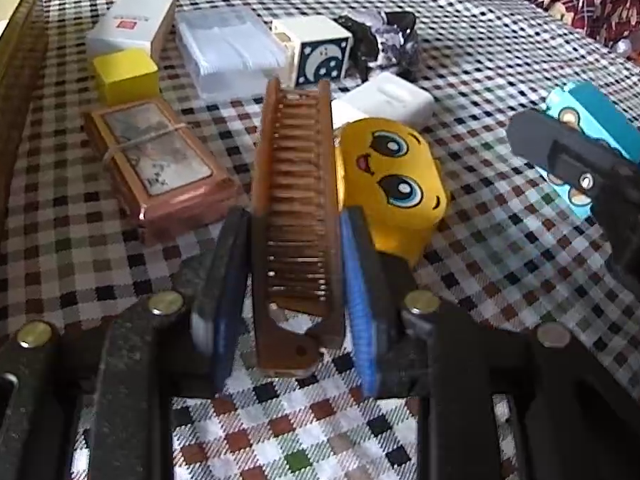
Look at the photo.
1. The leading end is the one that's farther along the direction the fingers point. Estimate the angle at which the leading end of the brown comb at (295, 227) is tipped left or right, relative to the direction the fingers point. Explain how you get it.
Ends: upper (294, 79); lower (297, 375)
Axis, lower to upper (right, down, forward): x=-0.04, y=-0.93, z=0.38
Fingers: x=-0.07, y=-0.54, z=0.84
Result: 0 deg
